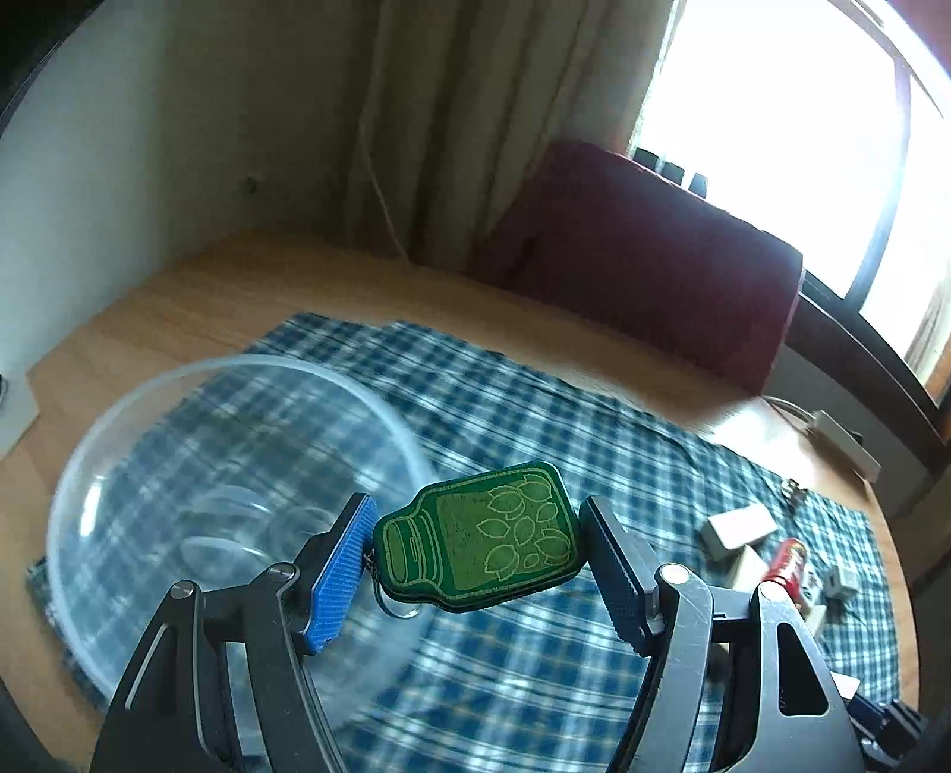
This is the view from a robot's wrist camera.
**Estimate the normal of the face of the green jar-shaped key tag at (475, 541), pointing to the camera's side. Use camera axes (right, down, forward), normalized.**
(0.04, -0.63, -0.78)

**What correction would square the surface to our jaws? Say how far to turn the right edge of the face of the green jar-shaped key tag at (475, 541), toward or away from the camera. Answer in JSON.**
{"turn": "toward", "degrees": 1}

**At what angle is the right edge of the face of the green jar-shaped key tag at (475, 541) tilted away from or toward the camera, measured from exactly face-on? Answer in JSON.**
{"direction": "away", "degrees": 2}

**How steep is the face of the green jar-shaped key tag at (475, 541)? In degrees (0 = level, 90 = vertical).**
17°

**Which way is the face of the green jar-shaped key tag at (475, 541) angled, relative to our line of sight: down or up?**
Up

